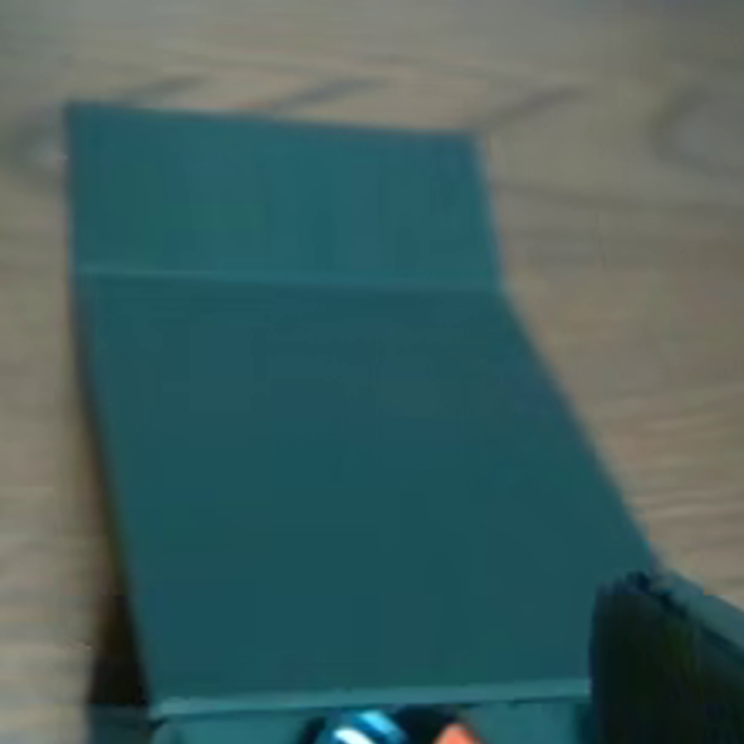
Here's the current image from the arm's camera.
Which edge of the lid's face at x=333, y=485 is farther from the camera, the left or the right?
Right.

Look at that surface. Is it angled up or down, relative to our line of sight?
Up.

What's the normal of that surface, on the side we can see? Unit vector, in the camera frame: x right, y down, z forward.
(0.35, -0.67, -0.66)

